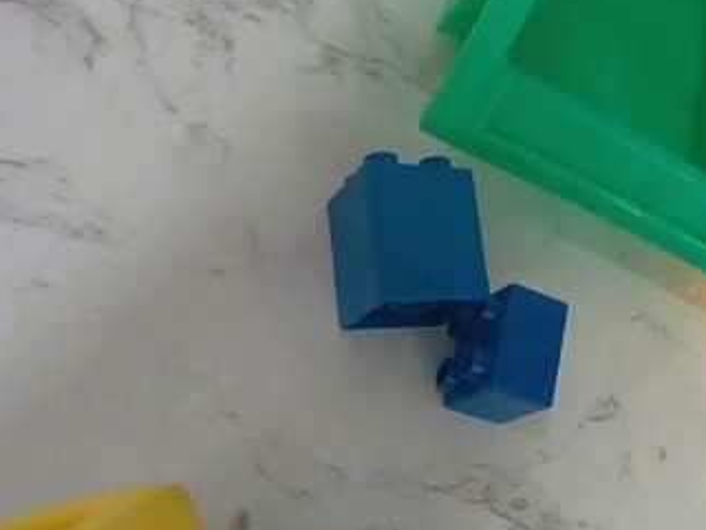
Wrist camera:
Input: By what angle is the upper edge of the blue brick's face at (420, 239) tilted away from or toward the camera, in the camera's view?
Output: Away by 21°
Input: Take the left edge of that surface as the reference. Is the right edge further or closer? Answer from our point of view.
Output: Further
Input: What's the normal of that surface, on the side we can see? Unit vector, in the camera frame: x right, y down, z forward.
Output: (0.31, -0.31, -0.90)
